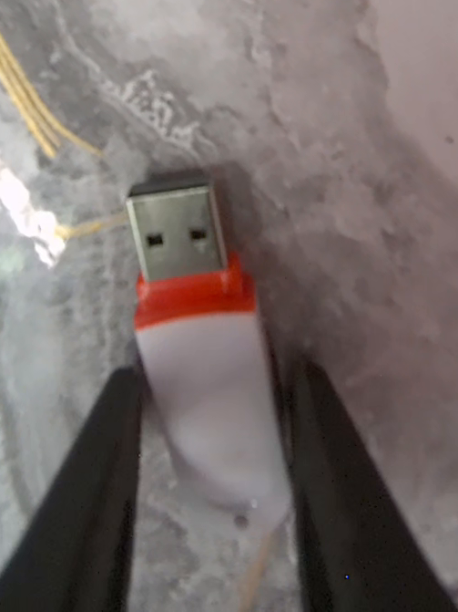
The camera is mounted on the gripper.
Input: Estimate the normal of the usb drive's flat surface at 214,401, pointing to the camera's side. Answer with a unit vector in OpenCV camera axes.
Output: (0.00, 0.65, -0.76)
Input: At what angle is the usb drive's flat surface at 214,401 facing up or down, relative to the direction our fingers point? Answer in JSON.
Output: {"direction": "up", "degrees": 7}
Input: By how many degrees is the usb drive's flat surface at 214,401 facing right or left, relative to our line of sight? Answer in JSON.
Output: {"direction": "left", "degrees": 1}
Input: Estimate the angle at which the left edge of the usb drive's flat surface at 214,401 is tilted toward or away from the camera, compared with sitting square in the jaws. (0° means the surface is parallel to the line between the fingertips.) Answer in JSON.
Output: {"direction": "away", "degrees": 1}
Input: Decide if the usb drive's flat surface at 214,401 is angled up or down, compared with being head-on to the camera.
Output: down
